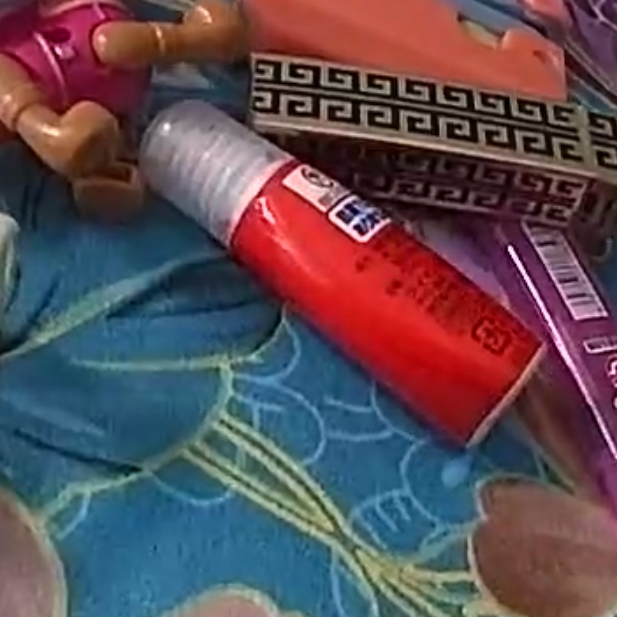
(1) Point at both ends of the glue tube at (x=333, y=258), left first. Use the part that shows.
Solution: (x=150, y=119) and (x=508, y=406)
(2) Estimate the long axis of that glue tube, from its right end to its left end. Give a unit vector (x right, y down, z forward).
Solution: (-0.75, -0.61, 0.24)
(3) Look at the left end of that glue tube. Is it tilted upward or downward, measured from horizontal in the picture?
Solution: up
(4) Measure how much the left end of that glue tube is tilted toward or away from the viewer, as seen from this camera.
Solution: 15° away
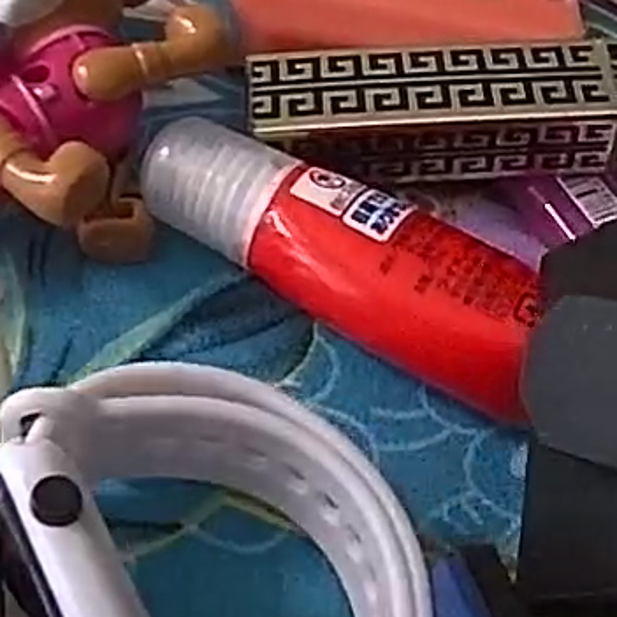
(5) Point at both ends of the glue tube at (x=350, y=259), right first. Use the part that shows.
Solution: (x=552, y=373) and (x=146, y=148)
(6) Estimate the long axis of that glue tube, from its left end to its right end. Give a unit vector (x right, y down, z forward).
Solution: (0.83, 0.48, -0.28)
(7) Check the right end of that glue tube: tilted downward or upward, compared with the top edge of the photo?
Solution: down
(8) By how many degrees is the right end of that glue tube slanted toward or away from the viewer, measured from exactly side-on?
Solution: 17° toward
